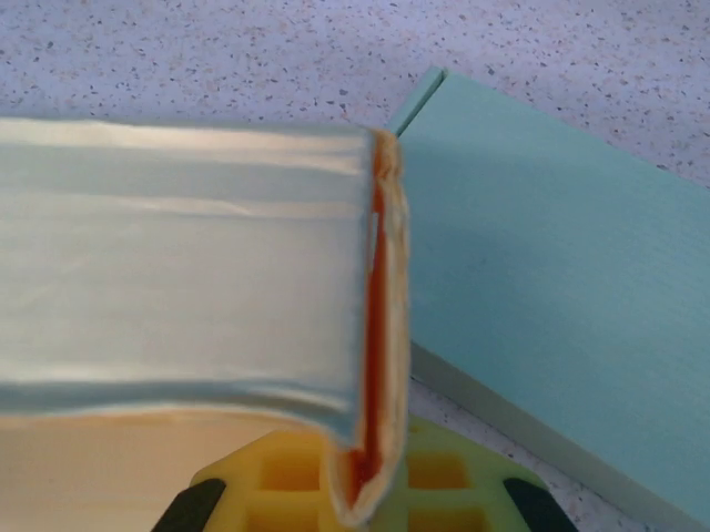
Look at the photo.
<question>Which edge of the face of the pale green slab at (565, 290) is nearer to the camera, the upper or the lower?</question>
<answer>Lower</answer>
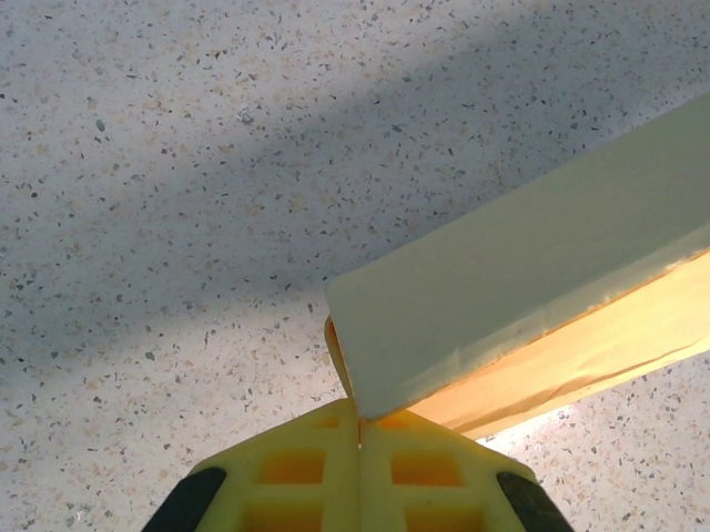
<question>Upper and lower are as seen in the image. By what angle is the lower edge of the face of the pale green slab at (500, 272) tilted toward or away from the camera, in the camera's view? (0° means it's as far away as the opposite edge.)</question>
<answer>42° toward</answer>
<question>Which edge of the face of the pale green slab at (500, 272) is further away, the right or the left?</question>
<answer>Left</answer>
